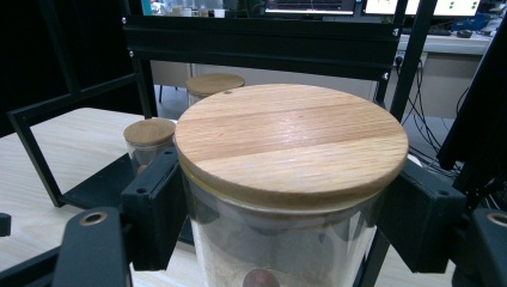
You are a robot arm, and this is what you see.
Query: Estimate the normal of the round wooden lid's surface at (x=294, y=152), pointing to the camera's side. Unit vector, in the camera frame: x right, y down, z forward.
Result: x=0.00, y=-0.84, z=-0.54
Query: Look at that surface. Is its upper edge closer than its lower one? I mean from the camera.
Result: No.
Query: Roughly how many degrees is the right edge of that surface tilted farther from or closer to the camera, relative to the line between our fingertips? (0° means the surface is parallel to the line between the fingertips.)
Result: Closer to the camera by 1°.
